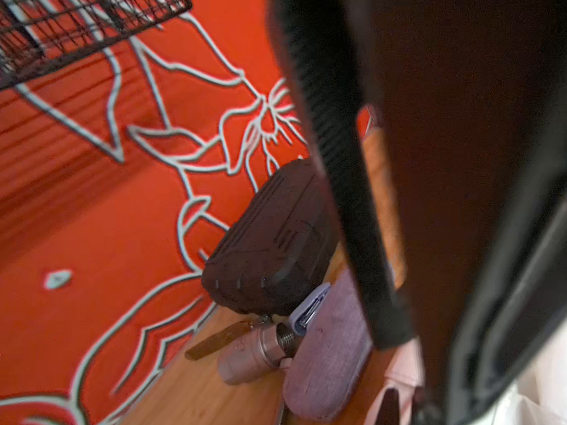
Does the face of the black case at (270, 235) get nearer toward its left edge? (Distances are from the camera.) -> no
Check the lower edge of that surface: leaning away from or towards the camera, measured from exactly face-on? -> towards
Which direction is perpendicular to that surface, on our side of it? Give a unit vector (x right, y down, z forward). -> [-0.50, -0.73, -0.47]
